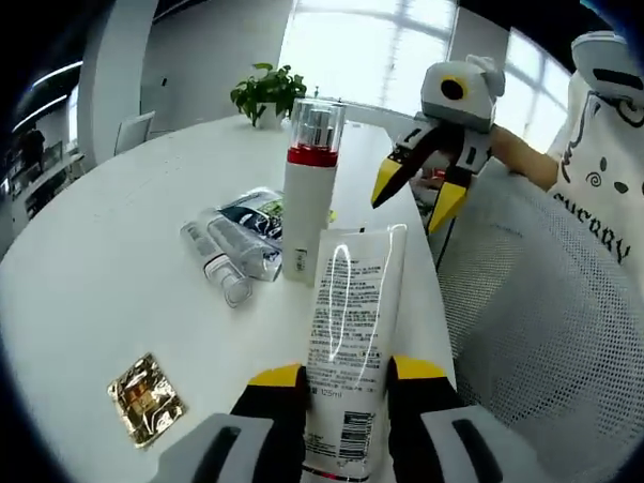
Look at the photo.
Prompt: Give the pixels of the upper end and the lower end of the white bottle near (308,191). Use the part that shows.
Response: (325,100) and (296,284)

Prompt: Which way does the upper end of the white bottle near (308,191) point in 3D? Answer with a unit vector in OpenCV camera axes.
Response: [0.16, -0.83, -0.54]

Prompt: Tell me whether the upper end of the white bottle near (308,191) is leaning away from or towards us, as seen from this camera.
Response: towards

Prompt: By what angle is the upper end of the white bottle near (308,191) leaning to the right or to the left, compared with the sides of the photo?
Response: right by 9°

